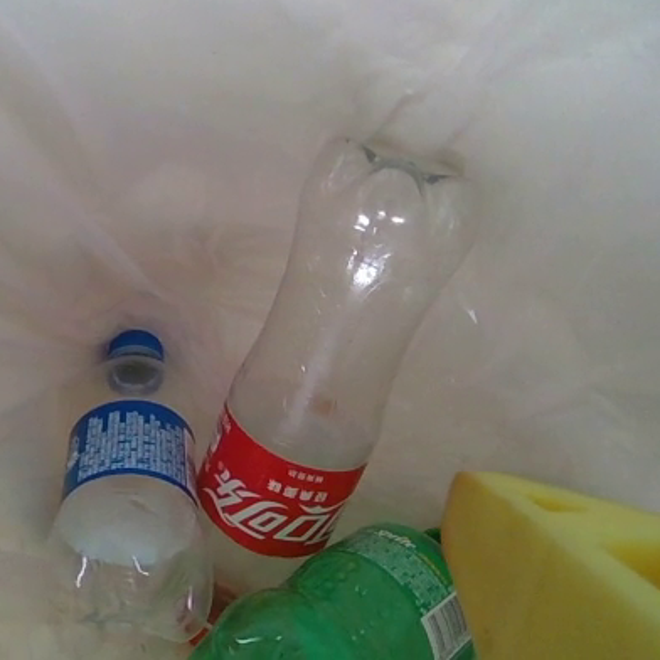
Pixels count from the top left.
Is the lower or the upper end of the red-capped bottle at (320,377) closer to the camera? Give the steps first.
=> Ends: upper (413,157); lower (223,607)
Axis, lower to upper (right, down, forward): (0.38, -0.91, -0.17)
Result: the upper end
